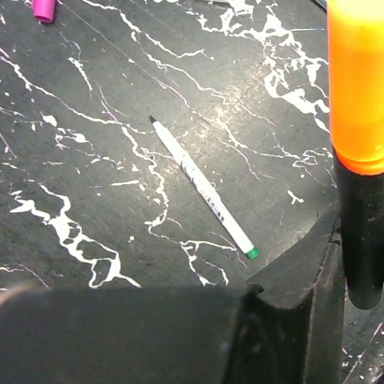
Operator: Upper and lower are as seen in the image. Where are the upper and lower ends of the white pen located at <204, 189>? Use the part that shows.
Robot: <151, 115> and <255, 258>
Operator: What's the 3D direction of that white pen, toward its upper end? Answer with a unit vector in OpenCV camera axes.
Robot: [-0.56, -0.82, 0.10]
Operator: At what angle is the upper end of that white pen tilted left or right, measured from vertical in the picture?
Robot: 36° left
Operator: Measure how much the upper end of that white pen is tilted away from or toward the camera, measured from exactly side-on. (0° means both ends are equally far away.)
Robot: 5° away
